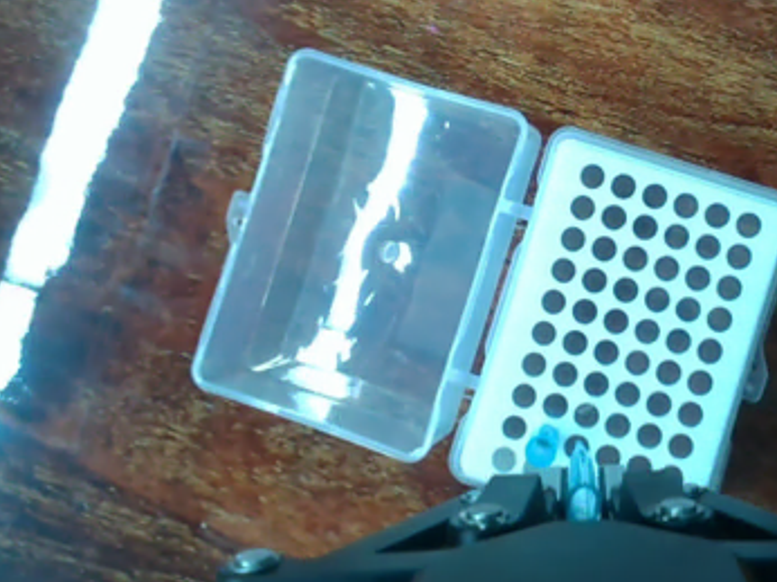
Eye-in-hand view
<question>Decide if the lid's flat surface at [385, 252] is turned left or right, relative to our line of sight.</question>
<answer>Left.</answer>
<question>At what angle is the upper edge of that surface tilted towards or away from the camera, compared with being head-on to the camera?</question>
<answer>2 degrees towards.</answer>
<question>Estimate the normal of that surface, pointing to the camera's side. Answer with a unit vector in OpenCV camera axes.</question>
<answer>[-0.21, 0.07, -0.98]</answer>
